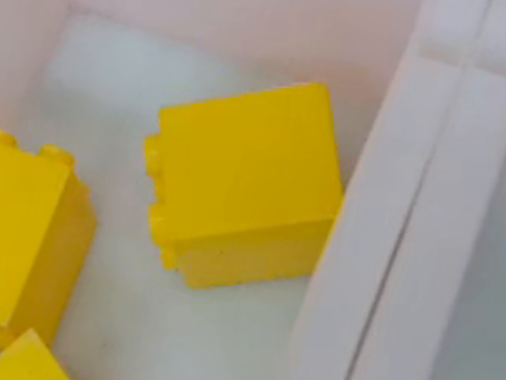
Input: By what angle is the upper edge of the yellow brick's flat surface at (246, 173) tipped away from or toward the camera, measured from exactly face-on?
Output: away from the camera by 21°
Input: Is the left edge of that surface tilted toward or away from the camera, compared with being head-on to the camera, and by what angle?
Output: away from the camera by 6°
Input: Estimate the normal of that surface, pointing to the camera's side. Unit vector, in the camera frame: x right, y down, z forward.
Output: (-0.09, -0.35, -0.93)
